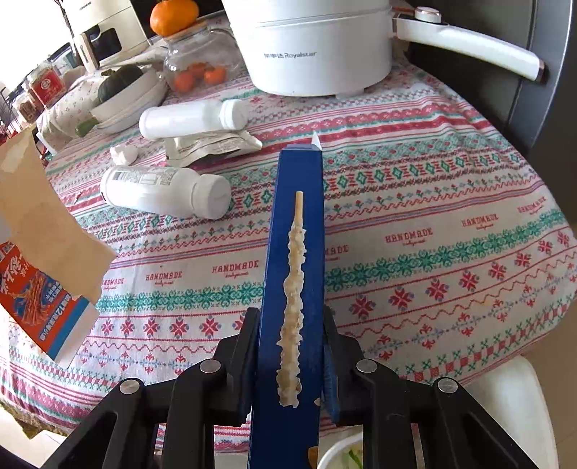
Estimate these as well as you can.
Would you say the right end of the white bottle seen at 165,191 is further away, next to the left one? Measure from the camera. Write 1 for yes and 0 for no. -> 0
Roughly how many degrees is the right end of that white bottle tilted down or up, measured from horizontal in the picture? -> Down by 7°
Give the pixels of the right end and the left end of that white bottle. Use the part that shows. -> 230,200 and 100,184
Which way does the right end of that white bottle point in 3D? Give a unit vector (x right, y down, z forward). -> x=0.96, y=0.19, z=-0.23
